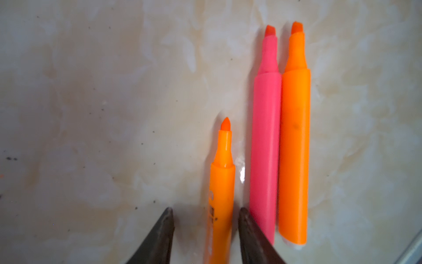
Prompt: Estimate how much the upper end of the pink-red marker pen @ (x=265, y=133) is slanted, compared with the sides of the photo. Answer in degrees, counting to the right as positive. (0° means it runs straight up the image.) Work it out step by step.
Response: Ends: upper (x=269, y=25); lower (x=261, y=241)
Result: 2

